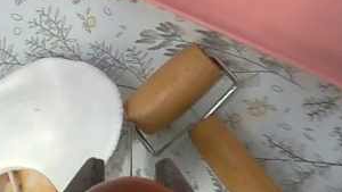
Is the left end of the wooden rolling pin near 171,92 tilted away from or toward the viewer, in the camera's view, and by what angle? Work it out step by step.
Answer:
Ends: left 133,124; right 209,58
Axis, right to left (right, down, forward): x=-0.75, y=0.65, z=0.12
Result: 7° away
